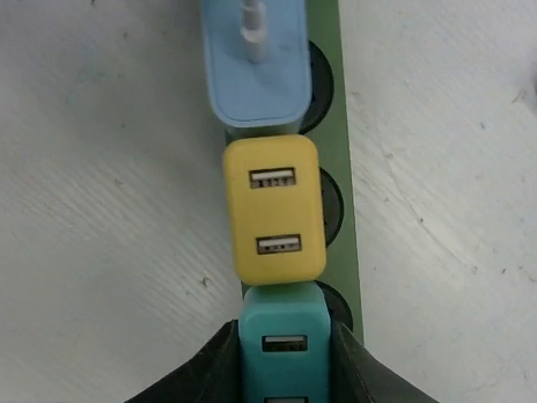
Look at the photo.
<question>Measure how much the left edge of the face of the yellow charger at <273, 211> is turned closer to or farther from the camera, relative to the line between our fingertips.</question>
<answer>6° closer</answer>
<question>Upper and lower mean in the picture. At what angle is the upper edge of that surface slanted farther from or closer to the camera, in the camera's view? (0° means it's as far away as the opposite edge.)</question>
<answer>1° farther</answer>
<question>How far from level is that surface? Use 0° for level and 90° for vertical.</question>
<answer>4°</answer>
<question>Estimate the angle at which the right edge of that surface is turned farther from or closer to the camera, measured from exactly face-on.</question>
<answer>3° farther</answer>
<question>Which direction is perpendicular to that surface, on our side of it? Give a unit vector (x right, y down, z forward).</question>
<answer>x=0.05, y=-0.03, z=-1.00</answer>
